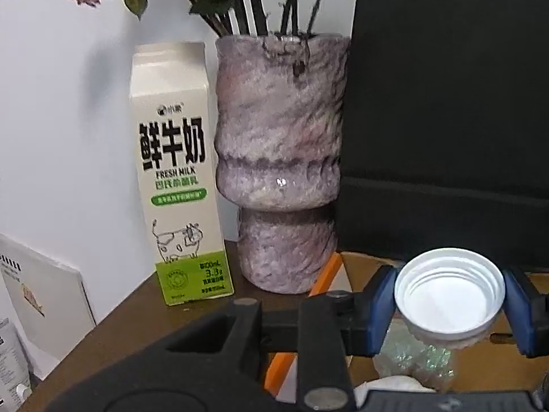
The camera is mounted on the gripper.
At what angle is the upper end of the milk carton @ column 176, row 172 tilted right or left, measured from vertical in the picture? 7° left.
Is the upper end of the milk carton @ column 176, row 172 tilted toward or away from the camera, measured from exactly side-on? Toward.
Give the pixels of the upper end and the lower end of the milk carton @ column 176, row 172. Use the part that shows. column 169, row 43 and column 200, row 300
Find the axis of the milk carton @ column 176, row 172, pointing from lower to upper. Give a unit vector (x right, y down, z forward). (-0.08, -0.94, -0.35)
